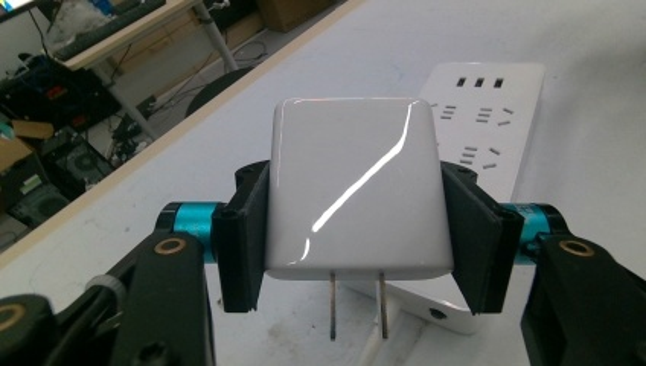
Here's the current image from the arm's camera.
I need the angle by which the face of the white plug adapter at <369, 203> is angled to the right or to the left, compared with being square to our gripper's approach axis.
Left by 1 degree.
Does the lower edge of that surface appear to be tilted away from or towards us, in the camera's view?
Towards.
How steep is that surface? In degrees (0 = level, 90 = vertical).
27 degrees.
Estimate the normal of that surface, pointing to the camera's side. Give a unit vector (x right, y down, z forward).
[-0.01, -0.38, -0.92]
